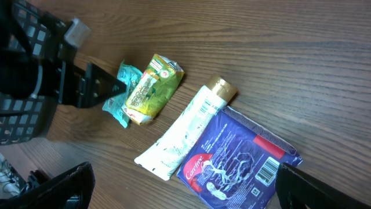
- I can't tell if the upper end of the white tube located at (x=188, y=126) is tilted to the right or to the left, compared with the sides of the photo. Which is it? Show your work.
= Ends: upper (x=225, y=80); lower (x=149, y=175)
Result: right
